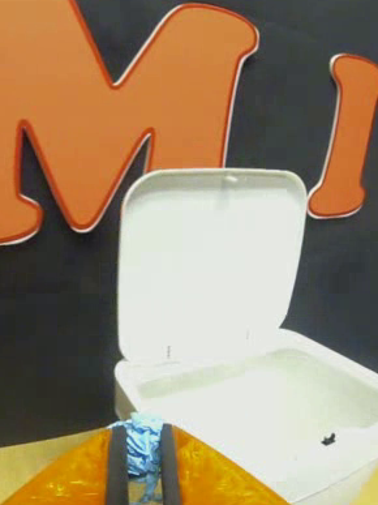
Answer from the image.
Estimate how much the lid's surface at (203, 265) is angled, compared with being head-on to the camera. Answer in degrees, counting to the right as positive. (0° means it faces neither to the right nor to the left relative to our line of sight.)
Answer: 33
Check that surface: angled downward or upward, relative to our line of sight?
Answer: Downward
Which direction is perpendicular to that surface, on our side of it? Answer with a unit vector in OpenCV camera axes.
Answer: [0.50, 0.26, -0.83]
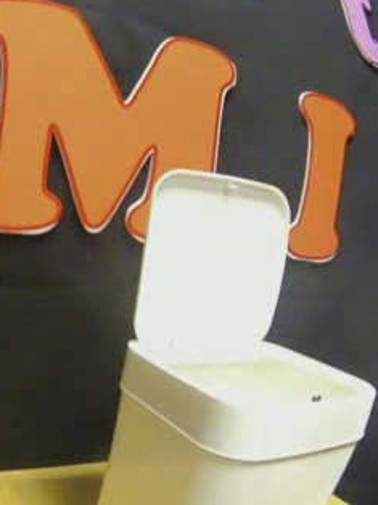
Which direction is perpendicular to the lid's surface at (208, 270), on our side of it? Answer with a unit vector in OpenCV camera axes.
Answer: [0.60, 0.12, -0.79]
